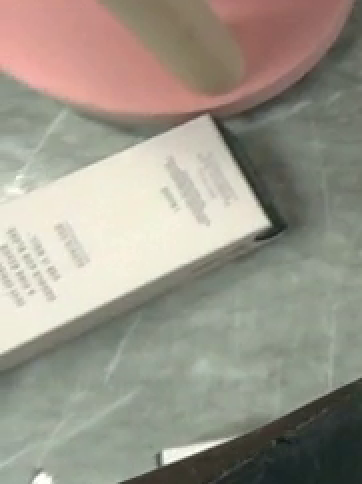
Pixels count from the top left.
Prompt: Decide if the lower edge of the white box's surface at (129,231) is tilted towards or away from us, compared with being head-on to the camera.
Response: Towards us.

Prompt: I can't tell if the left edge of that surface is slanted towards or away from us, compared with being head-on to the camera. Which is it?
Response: Away from us.

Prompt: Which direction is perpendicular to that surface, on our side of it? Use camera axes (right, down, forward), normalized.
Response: (-0.29, -0.14, -0.95)

